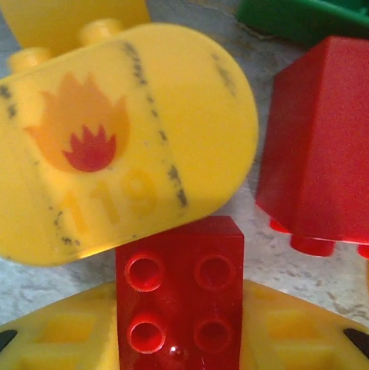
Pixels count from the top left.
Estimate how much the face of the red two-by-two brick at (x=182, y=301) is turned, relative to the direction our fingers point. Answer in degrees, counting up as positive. 20
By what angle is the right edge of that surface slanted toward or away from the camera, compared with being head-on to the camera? Away by 1°.
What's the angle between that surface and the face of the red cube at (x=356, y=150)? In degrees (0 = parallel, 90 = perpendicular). 2°.
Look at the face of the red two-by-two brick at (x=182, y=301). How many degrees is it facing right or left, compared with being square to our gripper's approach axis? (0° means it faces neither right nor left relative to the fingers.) 0°.
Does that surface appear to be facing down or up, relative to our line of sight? Down.
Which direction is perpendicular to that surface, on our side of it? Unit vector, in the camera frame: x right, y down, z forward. (0.03, 0.10, -0.99)
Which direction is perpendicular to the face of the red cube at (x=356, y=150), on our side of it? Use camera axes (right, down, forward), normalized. (0.02, 0.13, -0.99)
